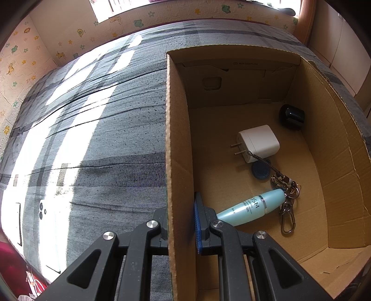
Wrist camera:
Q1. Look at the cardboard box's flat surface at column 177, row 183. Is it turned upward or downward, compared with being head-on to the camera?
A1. up

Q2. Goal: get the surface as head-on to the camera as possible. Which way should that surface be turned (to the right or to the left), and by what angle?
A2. turn it 67 degrees left

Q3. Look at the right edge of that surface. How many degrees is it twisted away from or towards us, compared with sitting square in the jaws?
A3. 67 degrees away

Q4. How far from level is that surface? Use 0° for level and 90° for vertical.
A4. 76 degrees

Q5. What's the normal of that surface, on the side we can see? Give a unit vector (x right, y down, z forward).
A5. (0.93, -0.22, -0.29)

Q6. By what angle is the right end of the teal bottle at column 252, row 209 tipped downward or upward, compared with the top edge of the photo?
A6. 23 degrees up

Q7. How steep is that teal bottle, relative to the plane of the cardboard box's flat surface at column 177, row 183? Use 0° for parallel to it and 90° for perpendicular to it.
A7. 73 degrees

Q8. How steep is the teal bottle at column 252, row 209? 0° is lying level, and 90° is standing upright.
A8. 2 degrees

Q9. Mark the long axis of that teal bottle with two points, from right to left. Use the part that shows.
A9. column 284, row 193 and column 218, row 222

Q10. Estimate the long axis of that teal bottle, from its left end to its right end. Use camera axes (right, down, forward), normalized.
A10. (0.95, -0.31, -0.02)

